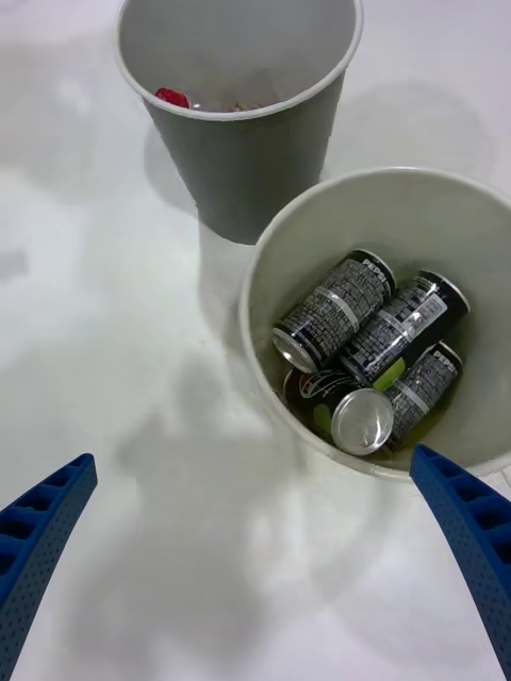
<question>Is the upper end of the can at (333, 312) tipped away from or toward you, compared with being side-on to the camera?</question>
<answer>away</answer>
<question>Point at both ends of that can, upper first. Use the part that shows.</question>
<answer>(381, 260) and (288, 361)</answer>
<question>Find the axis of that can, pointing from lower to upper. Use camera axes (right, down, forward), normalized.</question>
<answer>(0.68, -0.71, 0.17)</answer>
